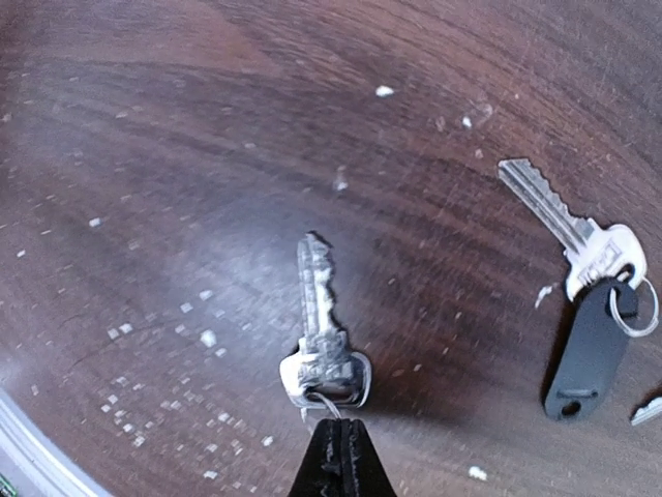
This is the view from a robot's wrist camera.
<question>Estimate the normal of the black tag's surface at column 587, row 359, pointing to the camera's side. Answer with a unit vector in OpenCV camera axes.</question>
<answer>x=-0.24, y=0.26, z=-0.94</answer>
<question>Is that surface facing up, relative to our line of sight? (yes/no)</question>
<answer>No.</answer>
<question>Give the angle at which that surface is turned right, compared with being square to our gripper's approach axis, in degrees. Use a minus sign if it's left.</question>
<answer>-13</answer>
